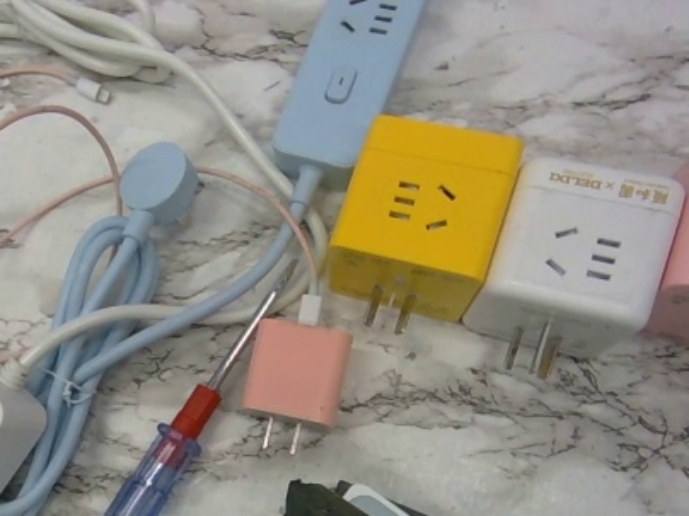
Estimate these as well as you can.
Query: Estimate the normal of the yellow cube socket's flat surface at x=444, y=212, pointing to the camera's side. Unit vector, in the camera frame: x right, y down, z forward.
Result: (0.02, -0.36, -0.93)
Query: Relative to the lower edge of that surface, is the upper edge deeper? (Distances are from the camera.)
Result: Yes.
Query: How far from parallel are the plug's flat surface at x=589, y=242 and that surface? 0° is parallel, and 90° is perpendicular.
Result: 1°.
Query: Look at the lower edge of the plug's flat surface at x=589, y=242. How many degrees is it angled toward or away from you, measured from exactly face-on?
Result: 21° toward.
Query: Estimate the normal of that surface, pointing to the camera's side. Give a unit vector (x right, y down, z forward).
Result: (0.01, -0.34, -0.94)
